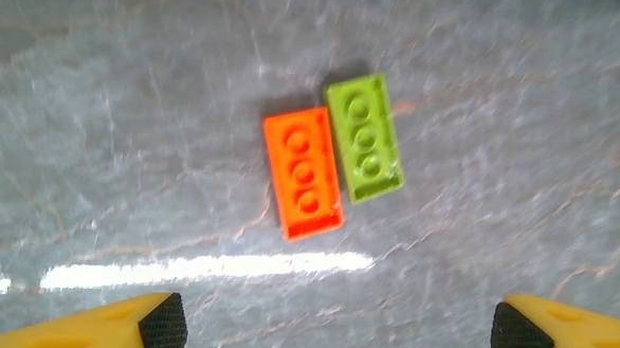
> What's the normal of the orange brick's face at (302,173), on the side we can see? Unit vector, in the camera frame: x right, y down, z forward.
(0.31, 0.19, -0.93)
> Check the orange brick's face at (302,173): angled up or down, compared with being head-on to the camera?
down
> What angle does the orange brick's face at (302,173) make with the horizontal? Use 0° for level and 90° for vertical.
2 deg
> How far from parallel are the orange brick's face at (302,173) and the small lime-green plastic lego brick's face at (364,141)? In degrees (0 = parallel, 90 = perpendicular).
5 deg
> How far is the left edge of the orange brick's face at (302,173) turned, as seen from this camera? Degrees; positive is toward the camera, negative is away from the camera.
17
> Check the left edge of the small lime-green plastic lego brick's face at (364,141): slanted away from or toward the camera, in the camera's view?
toward the camera
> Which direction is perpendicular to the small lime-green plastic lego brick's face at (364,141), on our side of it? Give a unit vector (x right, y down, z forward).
(0.23, 0.20, -0.95)
